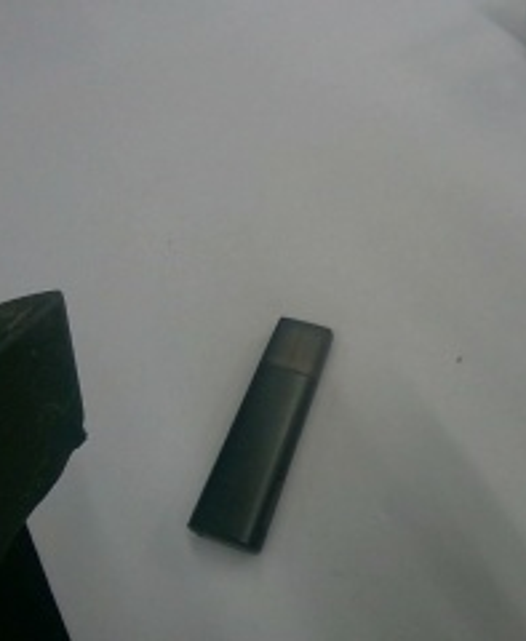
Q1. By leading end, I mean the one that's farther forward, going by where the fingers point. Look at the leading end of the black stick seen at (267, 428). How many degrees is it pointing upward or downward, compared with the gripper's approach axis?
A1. up by 41°

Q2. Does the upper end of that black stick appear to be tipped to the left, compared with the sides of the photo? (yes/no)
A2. no

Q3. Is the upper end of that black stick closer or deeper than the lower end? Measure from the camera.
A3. deeper

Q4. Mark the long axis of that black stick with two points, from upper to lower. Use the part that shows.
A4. (310, 321) and (221, 543)

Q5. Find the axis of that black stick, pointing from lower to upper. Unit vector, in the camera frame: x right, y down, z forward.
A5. (0.36, -0.81, 0.46)

